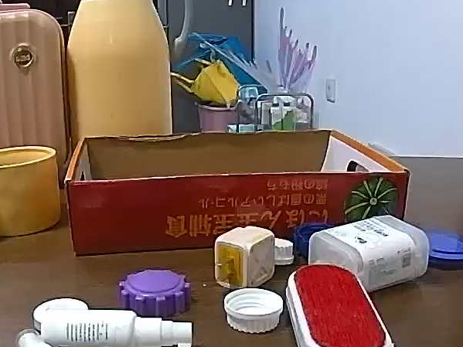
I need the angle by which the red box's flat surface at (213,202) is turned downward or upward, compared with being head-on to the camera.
19 degrees downward
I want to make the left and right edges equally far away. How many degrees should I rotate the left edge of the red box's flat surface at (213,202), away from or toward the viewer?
turn it 9 degrees away from the viewer
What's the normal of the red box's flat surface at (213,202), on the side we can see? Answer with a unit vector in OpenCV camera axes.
(0.18, 0.28, -0.94)
